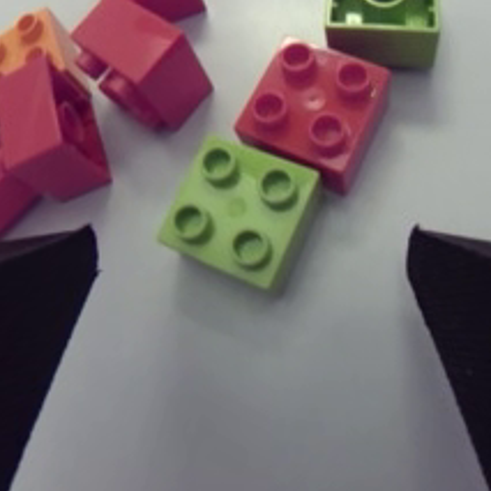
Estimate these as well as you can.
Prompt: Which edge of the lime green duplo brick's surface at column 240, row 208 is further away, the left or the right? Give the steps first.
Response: Normal (right, down, forward): [-0.22, -0.22, -0.95]
Result: Left.

